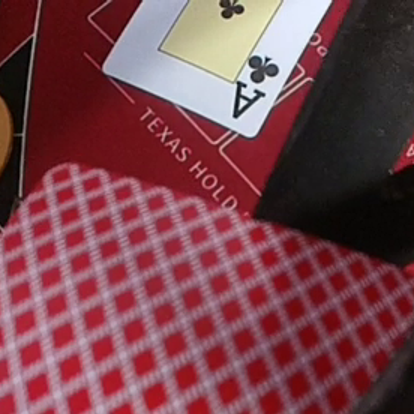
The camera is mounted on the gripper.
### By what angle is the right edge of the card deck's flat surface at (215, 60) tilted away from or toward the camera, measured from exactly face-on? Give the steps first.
Normal (right, down, forward): x=0.03, y=-0.09, z=-1.00
Result: away by 3°

